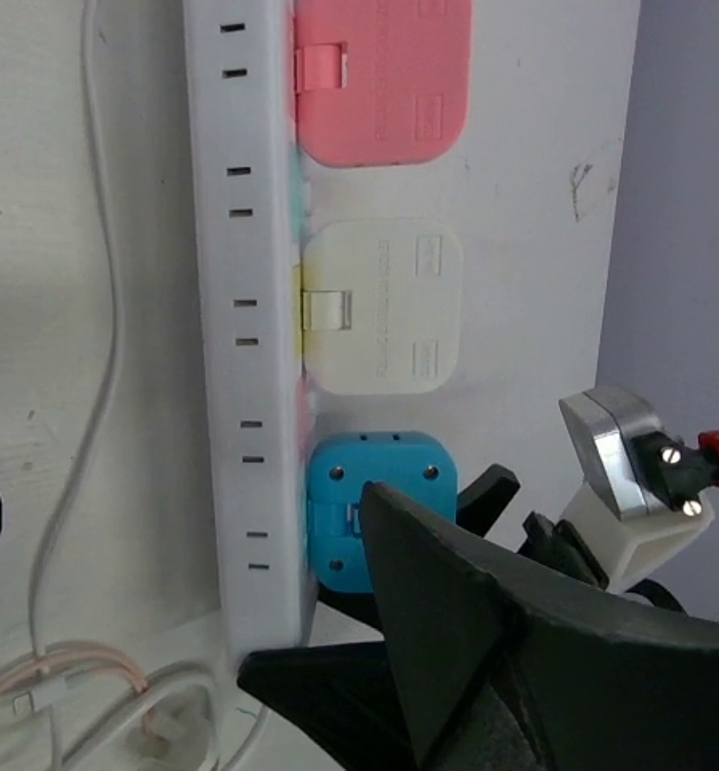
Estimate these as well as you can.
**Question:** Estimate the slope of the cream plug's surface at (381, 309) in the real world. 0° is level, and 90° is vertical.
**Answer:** 47°

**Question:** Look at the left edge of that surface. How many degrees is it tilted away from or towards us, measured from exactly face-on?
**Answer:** towards by 8°

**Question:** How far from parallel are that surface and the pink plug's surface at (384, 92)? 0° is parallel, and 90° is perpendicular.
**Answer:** 5°

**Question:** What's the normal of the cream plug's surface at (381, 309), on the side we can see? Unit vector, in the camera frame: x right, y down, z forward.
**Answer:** (0.10, 0.21, -0.97)

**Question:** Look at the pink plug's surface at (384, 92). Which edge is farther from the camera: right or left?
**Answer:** right

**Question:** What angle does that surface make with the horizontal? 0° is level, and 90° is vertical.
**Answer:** 44°

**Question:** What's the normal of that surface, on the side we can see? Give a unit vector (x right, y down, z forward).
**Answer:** (0.16, 0.27, -0.95)

